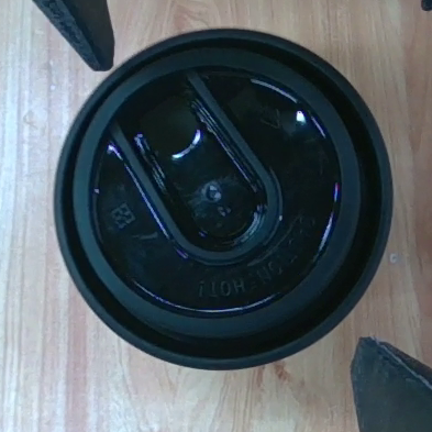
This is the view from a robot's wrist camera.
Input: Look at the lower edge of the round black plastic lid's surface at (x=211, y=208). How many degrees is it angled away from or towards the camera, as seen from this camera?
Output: 6° towards
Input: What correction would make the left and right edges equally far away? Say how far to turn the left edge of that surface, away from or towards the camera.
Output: Turn it 6° towards the camera
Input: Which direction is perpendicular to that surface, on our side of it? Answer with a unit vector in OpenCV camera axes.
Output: (-0.09, -0.10, -0.99)
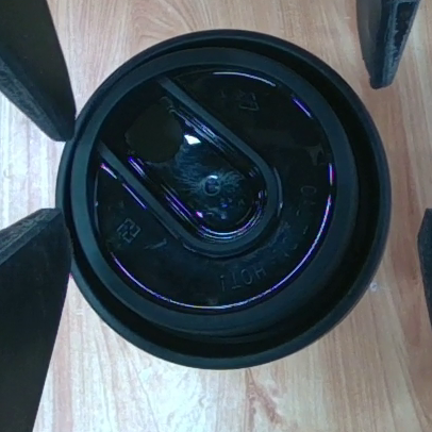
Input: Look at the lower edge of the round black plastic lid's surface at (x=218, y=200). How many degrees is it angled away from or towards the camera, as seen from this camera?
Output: 6° towards
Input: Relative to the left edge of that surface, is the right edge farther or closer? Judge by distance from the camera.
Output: Closer
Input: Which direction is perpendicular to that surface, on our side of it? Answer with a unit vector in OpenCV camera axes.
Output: (-0.15, -0.09, -0.99)
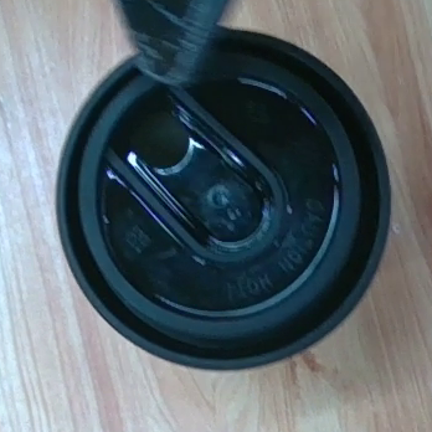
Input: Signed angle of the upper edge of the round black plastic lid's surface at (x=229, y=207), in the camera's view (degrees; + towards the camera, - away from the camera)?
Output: -6
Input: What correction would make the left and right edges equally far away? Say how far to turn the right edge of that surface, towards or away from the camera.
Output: Turn it 4° away from the camera
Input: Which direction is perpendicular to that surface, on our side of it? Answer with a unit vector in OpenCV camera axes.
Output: (-0.09, -0.09, -0.99)
